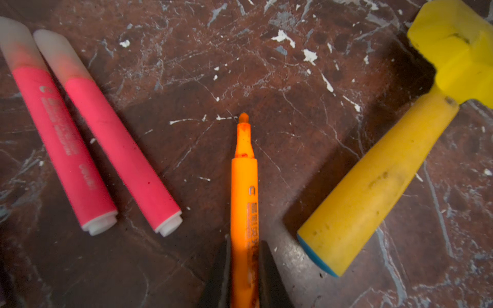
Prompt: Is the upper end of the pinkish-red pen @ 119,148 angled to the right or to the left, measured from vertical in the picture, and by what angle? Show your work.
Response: Ends: upper 41,29; lower 173,230
Result: 33 deg to the left

